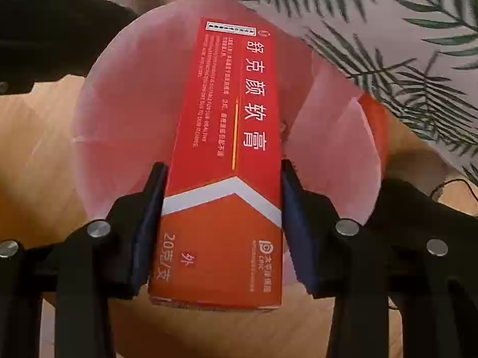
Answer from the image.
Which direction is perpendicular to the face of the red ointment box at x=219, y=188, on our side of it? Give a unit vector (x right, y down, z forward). x=0.17, y=-0.44, z=-0.88
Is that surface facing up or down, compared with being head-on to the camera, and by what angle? 25 deg up.
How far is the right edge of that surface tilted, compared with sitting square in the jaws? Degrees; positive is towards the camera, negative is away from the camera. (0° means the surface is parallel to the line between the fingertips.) -6
